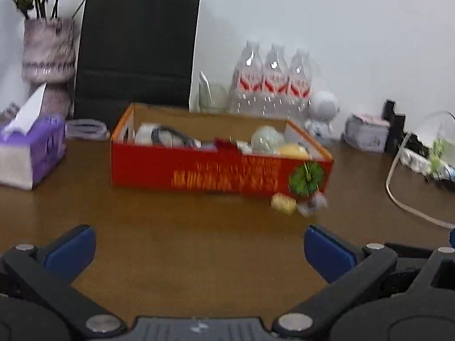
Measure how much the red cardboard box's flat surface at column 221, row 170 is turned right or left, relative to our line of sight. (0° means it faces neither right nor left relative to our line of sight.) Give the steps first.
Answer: Normal (right, down, forward): x=0.14, y=0.42, z=-0.89
Result: 8 degrees right.
